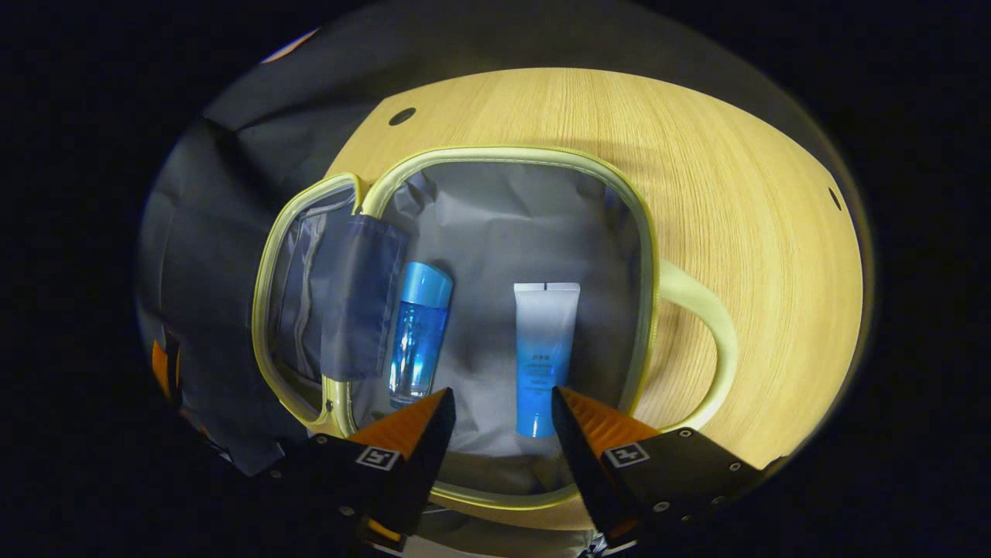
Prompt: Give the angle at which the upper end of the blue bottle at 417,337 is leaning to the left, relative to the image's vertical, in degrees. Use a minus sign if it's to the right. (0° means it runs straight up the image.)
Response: -10

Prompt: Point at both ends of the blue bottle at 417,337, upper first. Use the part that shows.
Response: 433,264 and 407,410

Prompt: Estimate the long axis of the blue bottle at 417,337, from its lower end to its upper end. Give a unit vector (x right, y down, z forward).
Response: x=0.20, y=-0.98, z=0.06

